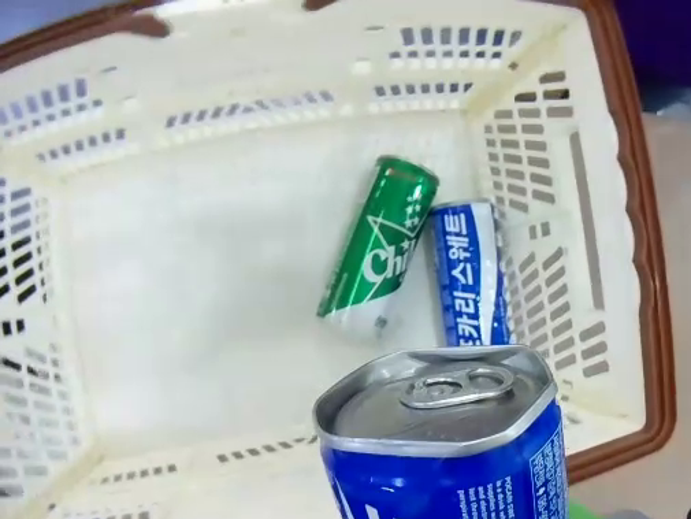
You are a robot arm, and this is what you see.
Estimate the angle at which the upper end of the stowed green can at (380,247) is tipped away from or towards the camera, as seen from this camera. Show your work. Ends: upper (418,165); lower (345,330)
Axis, lower to upper (right, down, forward): (0.39, -0.92, 0.00)
Result: 3° away
